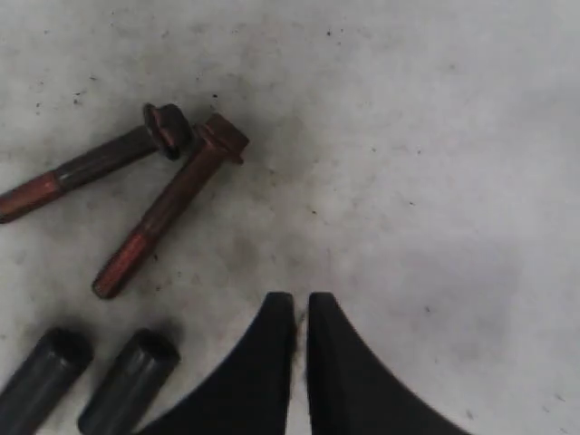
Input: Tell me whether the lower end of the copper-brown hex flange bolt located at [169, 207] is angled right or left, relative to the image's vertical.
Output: left
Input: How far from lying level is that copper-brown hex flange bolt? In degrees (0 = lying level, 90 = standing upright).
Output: 3 deg
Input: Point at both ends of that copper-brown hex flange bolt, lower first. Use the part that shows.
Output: [97, 295] and [234, 126]
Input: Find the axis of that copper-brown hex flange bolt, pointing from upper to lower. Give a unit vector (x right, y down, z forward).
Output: [-0.63, 0.78, 0.04]
